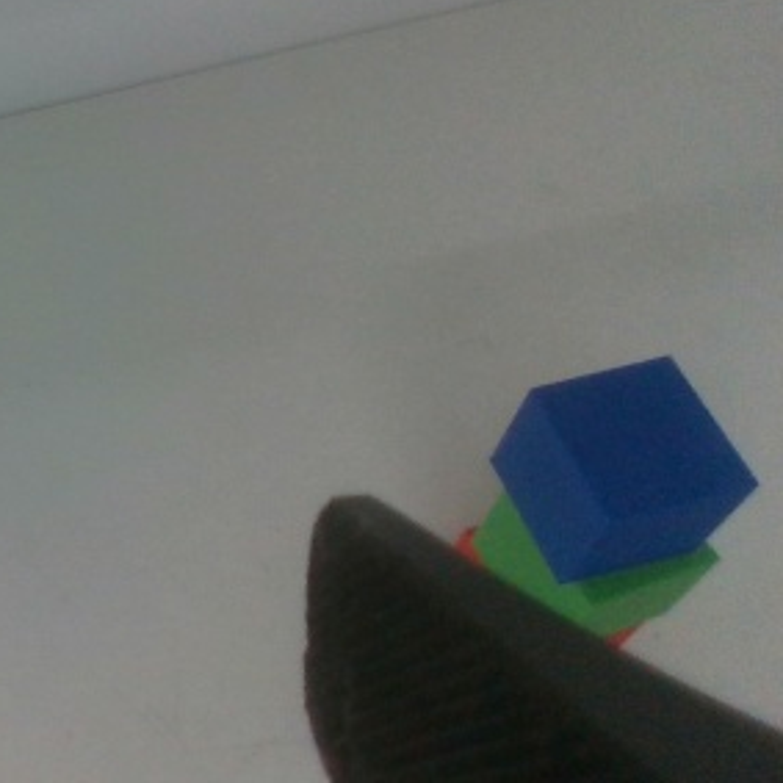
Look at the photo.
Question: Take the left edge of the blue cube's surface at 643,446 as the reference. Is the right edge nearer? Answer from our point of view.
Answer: No.

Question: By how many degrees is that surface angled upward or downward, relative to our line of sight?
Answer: 28 degrees upward.

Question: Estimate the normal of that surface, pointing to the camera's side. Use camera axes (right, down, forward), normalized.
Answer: (0.17, -0.47, -0.86)

